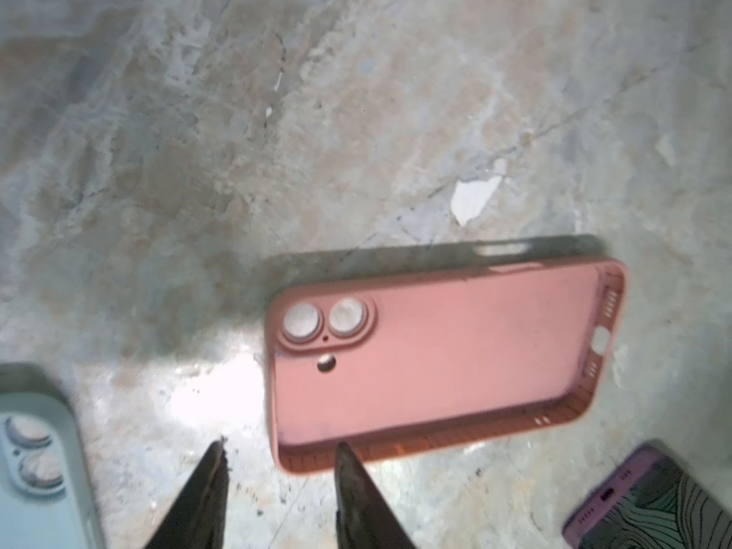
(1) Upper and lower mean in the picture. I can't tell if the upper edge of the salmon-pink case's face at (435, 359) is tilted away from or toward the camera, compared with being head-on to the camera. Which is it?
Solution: toward
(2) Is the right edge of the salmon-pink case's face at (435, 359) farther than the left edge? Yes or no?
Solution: yes
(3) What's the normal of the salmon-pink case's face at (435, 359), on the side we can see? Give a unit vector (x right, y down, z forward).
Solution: (0.41, 0.28, -0.87)
